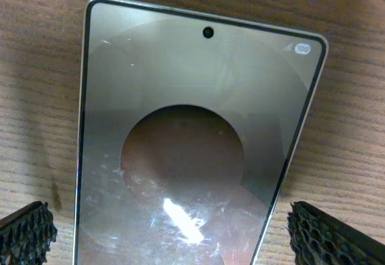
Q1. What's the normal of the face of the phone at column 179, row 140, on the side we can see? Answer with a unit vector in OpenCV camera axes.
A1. (0.13, 0.30, -0.94)

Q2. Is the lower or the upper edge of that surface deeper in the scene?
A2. the lower edge

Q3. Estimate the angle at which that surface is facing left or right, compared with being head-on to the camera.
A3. right by 5°

